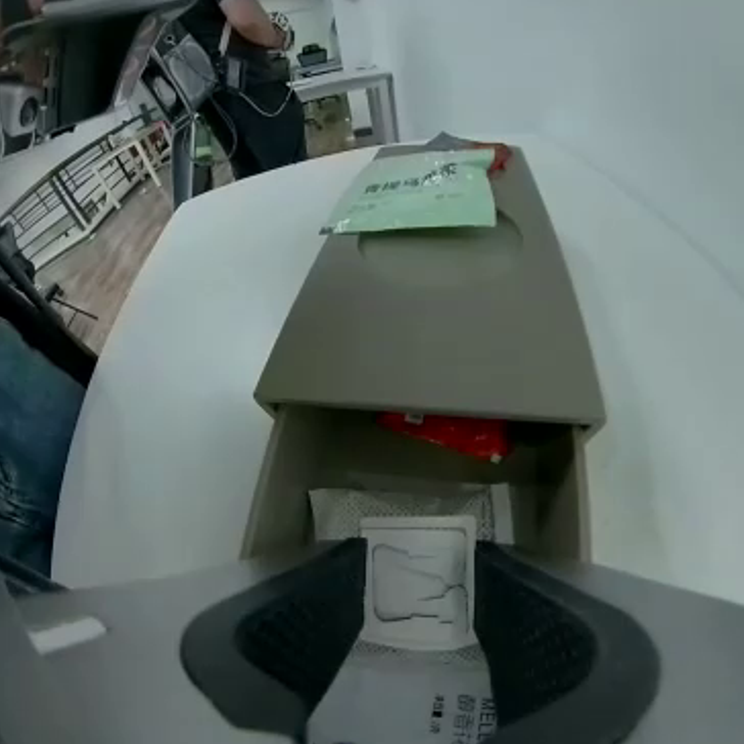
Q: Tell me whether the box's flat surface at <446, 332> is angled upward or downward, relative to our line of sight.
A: Upward
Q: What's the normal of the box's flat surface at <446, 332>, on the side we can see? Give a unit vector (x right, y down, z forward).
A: (-0.20, -0.55, -0.81)
